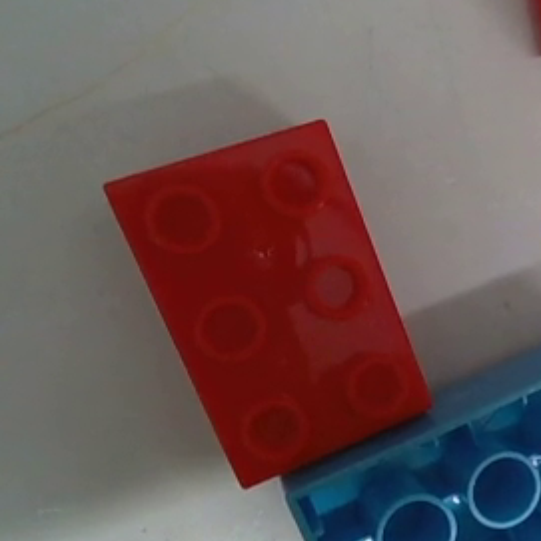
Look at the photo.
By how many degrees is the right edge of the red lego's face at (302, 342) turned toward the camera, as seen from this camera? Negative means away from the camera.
-6
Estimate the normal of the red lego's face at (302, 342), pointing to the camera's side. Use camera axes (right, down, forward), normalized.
[0.07, 0.01, -1.00]
